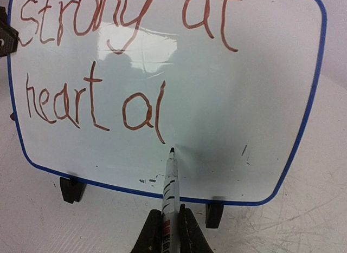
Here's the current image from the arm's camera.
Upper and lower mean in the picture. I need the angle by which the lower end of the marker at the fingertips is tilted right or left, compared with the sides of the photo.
1 degree left.
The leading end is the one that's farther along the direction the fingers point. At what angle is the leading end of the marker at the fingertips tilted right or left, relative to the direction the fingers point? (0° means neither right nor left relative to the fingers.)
1 degree right.
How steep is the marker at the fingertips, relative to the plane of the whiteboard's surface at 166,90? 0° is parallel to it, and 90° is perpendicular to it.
84 degrees.
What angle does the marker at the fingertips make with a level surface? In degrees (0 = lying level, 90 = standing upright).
32 degrees.
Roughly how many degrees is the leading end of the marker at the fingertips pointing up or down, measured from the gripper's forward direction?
5 degrees down.
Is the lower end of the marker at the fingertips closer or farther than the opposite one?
Closer.
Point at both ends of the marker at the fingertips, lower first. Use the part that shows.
170,252 and 171,148
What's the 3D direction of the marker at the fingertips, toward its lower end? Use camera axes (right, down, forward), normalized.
x=0.01, y=0.38, z=-0.92
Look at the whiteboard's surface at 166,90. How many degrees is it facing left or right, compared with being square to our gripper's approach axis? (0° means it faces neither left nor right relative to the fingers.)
6 degrees left.
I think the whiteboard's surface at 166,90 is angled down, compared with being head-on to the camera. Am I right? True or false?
True.
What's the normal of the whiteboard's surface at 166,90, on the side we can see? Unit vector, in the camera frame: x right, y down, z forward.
x=-0.09, y=0.39, z=-0.91
